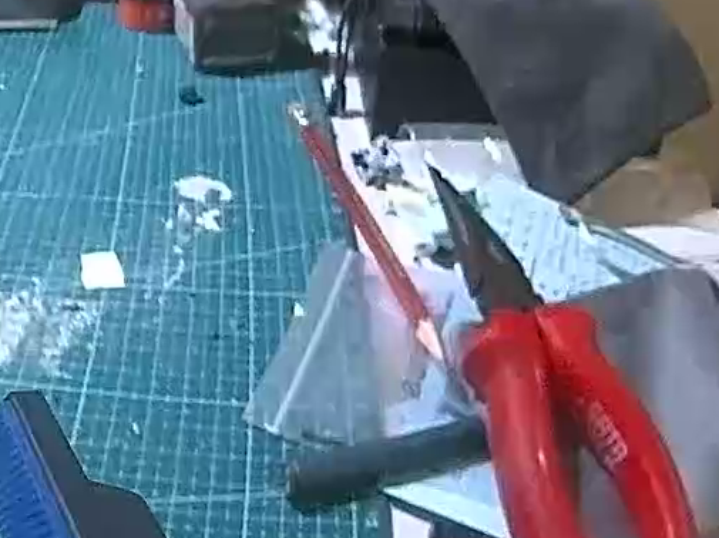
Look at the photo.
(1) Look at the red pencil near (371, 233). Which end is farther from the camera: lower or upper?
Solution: upper
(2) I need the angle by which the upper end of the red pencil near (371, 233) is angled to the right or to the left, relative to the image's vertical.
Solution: left by 30 degrees
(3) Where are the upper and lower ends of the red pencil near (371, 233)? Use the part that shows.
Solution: (291, 105) and (443, 365)
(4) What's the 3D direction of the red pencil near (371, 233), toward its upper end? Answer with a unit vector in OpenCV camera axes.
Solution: [-0.34, -0.59, 0.73]
